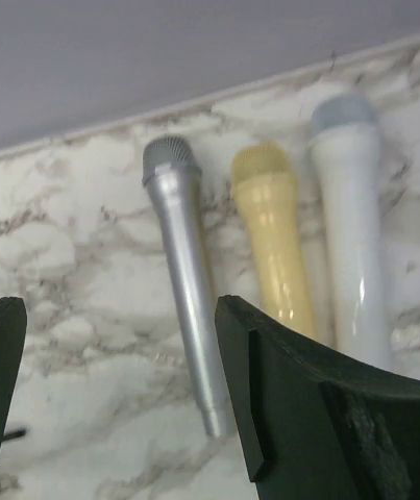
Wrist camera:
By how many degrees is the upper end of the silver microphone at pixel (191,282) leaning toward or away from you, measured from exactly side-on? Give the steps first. Ends: upper (166,136); lower (218,436)
Axis, lower to upper (right, down, forward): [-0.18, -0.98, 0.13]
Result: Away from me by 4°.
